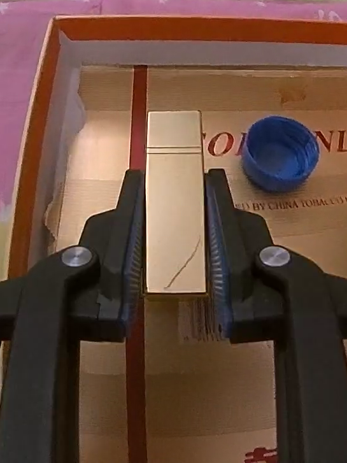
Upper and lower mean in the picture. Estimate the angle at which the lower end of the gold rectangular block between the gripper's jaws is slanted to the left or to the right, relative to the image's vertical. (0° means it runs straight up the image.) Right by 2°.
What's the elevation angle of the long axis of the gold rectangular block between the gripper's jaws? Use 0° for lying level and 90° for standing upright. 0°.
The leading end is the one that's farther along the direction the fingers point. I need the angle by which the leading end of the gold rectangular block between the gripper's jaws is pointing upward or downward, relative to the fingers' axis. Up by 37°.
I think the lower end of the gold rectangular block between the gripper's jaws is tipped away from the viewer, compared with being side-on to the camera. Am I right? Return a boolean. False
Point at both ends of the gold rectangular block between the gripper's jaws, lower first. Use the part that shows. (x=176, y=295) and (x=171, y=111)
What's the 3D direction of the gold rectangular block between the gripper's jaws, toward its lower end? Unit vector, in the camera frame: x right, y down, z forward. (0.02, 0.97, -0.26)
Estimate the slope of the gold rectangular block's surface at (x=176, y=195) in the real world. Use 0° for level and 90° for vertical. 1°.
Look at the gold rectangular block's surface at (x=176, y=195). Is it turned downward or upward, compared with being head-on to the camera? Up.
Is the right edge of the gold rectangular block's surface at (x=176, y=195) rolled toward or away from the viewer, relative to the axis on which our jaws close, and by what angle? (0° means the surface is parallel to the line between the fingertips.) Away by 1°.
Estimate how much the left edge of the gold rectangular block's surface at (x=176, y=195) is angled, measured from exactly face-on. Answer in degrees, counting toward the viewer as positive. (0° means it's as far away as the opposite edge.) 1
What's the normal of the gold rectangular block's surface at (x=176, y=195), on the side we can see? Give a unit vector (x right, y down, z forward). (0.01, -0.25, -0.97)
